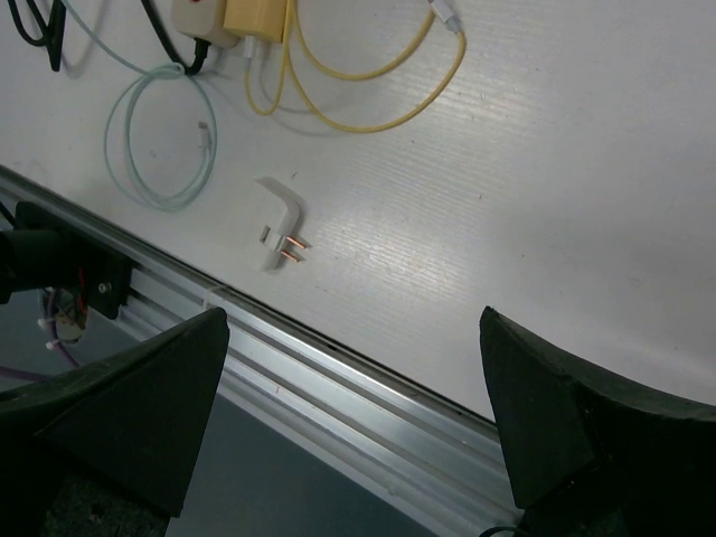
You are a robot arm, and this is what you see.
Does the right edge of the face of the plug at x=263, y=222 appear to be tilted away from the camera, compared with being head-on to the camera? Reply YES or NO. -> NO
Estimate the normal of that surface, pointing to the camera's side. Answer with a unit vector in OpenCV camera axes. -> (-0.45, 0.12, -0.88)
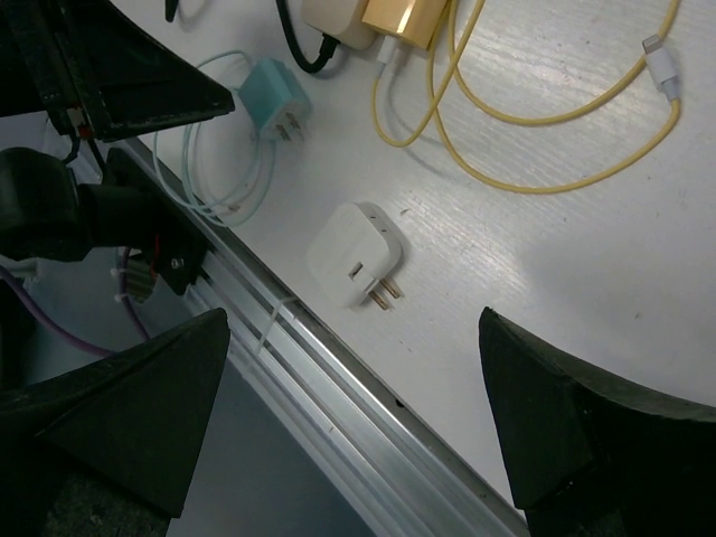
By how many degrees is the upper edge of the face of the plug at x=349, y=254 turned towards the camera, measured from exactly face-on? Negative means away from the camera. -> 5
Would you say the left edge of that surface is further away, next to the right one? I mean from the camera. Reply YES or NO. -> YES
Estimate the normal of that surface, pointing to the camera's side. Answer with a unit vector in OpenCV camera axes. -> (-0.60, 0.09, -0.80)
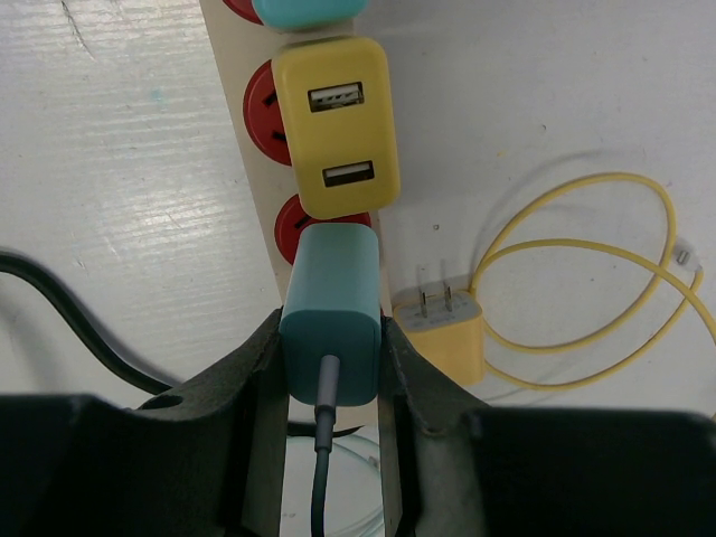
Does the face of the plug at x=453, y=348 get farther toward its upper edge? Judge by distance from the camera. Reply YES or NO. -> NO
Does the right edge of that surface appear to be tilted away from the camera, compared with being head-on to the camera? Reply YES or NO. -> YES
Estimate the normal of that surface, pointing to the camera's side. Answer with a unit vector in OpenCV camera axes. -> (0.19, 0.42, -0.89)
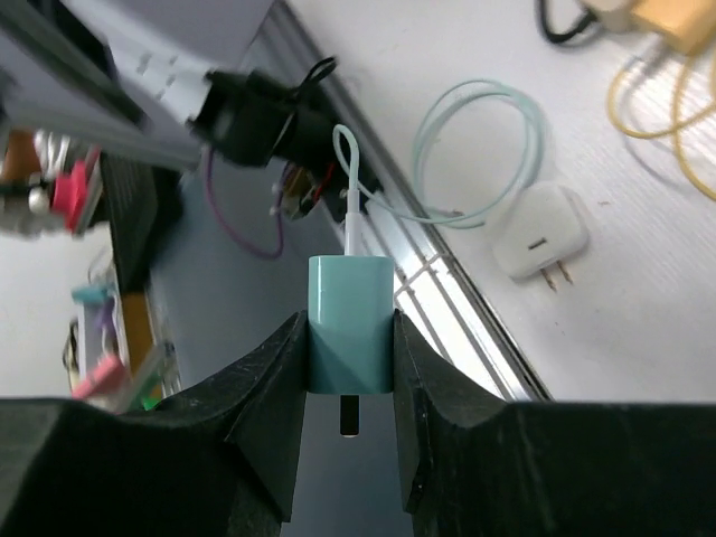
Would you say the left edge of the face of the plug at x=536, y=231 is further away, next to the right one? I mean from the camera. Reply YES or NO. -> YES
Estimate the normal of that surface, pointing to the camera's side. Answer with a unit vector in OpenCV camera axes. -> (-0.71, -0.10, -0.70)
